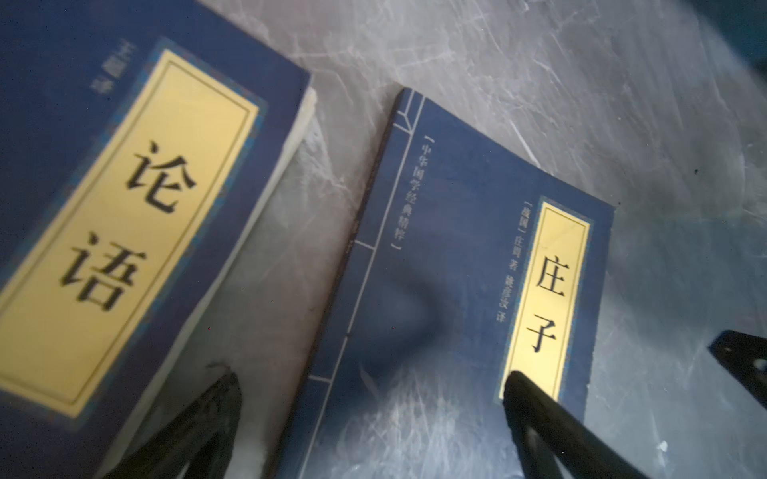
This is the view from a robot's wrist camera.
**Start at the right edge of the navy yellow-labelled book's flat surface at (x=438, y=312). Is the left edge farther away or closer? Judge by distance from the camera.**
closer

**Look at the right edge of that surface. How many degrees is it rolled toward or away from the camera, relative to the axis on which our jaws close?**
away by 18 deg

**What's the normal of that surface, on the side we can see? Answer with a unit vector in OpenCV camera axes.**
[0.33, -0.04, -0.94]

